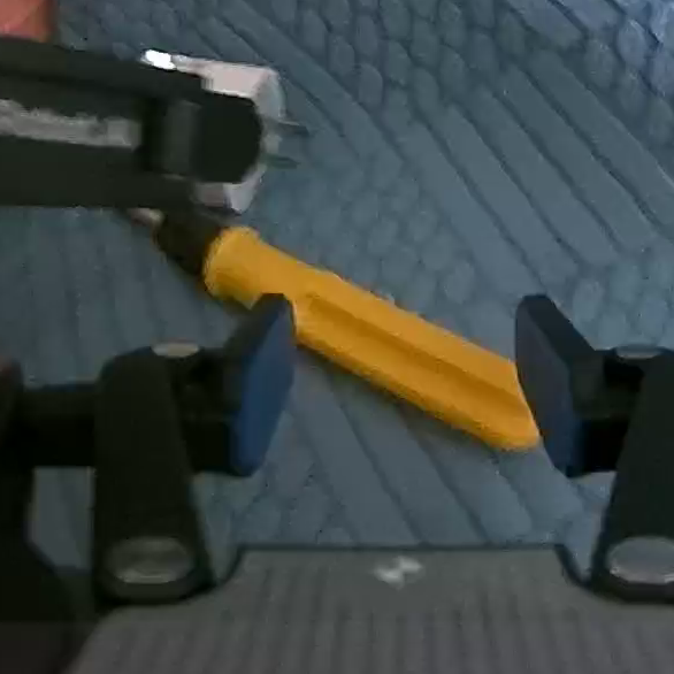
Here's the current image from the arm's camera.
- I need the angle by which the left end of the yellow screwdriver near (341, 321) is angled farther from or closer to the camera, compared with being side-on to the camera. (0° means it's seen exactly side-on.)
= Farther by 24°
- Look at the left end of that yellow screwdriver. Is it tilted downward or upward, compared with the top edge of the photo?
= Up
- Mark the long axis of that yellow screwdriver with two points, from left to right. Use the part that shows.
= (140, 205) and (546, 426)
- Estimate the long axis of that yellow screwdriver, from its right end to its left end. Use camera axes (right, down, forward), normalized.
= x=-0.81, y=-0.45, z=0.38
